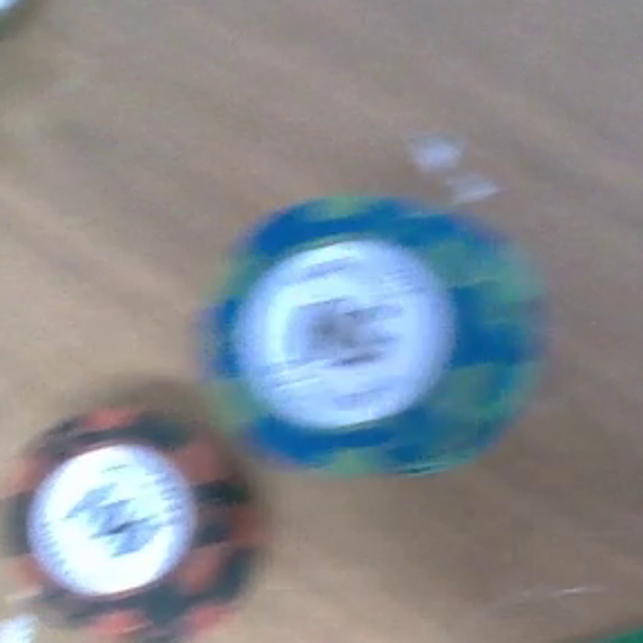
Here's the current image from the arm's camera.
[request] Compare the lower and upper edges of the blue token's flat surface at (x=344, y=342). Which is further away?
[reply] Upper.
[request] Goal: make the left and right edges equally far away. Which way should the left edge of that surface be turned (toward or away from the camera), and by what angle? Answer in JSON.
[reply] {"turn": "toward", "degrees": 6}
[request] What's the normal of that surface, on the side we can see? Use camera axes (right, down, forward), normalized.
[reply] [-0.13, -0.29, -0.95]
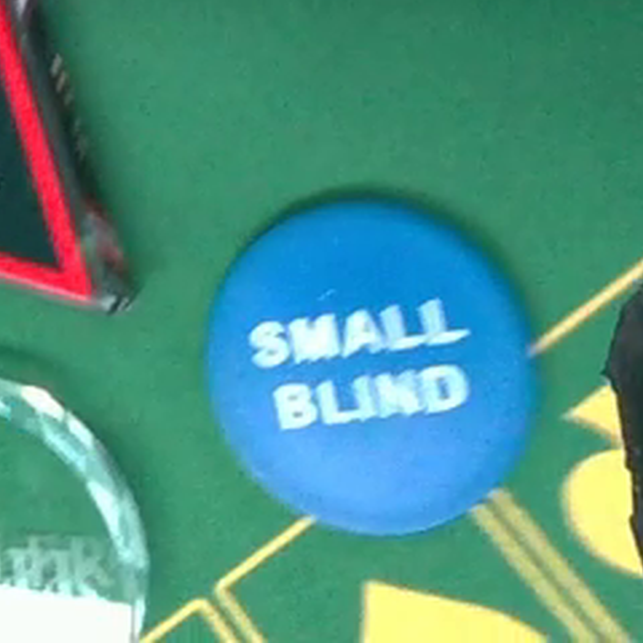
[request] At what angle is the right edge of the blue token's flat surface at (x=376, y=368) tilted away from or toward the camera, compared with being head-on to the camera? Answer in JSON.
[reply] {"direction": "toward", "degrees": 7}
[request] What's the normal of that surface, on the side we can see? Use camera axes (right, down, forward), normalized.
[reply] [-0.17, 0.23, -0.96]
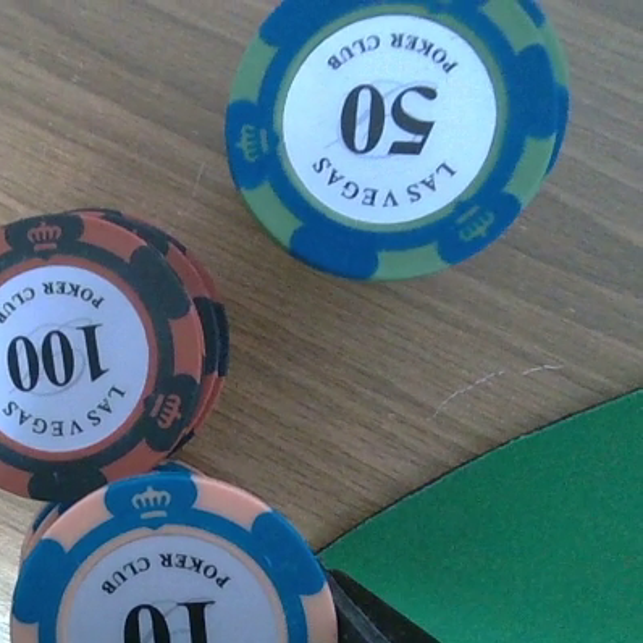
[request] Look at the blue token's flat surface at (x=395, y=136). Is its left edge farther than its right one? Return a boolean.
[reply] False
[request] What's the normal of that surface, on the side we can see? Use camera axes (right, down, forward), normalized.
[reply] [0.17, -0.05, -0.98]
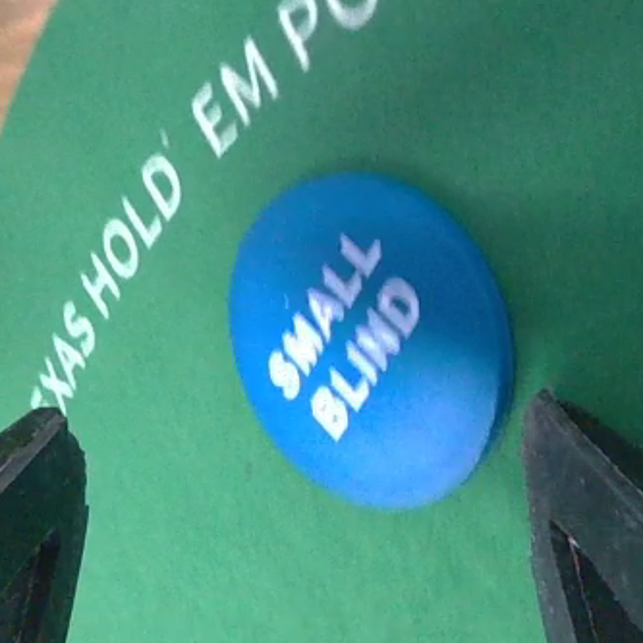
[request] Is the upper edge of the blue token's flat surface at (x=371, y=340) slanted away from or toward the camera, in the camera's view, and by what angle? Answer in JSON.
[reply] {"direction": "toward", "degrees": 16}
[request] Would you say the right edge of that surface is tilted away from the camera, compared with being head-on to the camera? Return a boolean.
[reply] False
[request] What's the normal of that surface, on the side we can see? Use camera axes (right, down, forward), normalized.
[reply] [-0.60, 0.20, -0.77]
